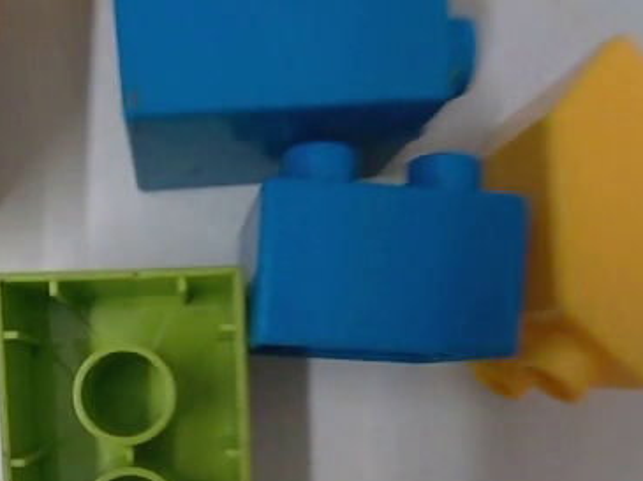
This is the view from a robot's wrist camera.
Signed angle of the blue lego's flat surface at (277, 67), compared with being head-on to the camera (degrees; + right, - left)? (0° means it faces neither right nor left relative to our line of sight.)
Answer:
9
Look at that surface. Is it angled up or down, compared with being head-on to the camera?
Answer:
up
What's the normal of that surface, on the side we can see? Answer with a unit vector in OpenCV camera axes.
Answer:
[0.20, -0.21, -0.96]
